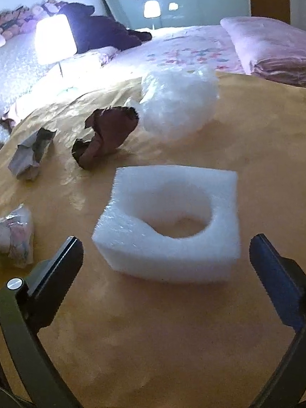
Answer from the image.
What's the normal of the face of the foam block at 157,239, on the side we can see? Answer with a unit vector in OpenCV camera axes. x=-0.15, y=-0.57, z=-0.81
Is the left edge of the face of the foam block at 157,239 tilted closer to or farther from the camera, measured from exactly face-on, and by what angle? Farther by 8°
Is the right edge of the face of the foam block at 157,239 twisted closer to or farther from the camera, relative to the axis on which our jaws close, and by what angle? Closer by 6°
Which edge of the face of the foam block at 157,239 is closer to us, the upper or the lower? Lower
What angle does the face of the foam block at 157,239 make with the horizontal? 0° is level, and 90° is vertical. 2°
